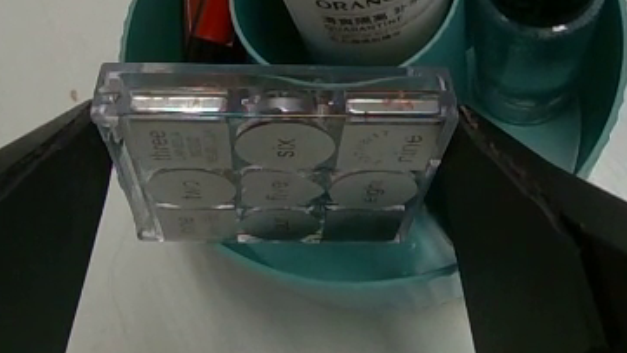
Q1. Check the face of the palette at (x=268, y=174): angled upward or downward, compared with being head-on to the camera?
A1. Down.

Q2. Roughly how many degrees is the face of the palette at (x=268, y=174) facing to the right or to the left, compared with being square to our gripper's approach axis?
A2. Right by 1 degree.

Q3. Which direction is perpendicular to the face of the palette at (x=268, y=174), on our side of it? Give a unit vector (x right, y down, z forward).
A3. [0.02, 0.87, -0.49]

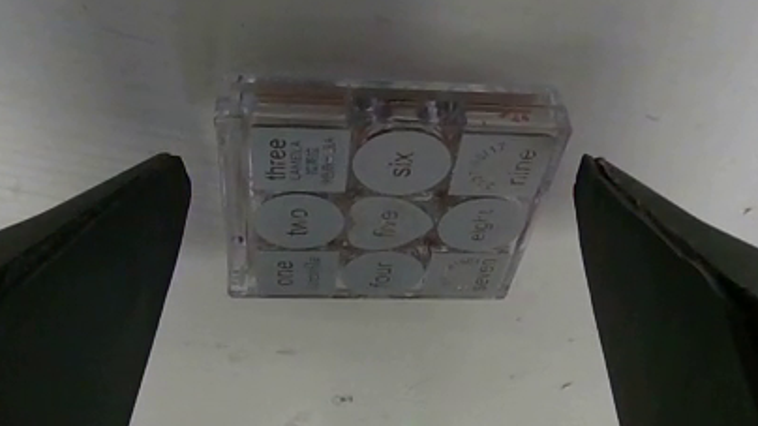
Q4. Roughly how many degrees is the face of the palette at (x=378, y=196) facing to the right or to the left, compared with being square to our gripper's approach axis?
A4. Right by 3 degrees.

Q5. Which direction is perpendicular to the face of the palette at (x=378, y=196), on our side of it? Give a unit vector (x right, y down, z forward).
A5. [0.02, 0.79, -0.62]

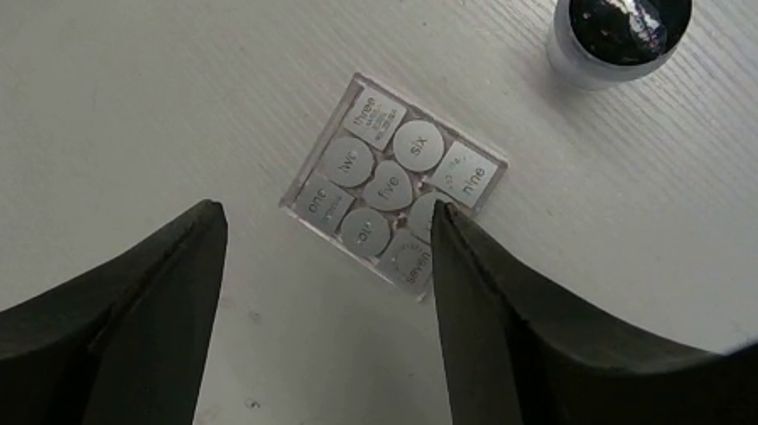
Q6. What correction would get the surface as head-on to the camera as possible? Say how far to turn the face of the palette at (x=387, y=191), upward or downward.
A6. Turn it up by 5 degrees.

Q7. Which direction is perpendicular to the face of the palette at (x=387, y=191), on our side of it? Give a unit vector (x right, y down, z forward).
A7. [-0.24, 0.12, -0.96]

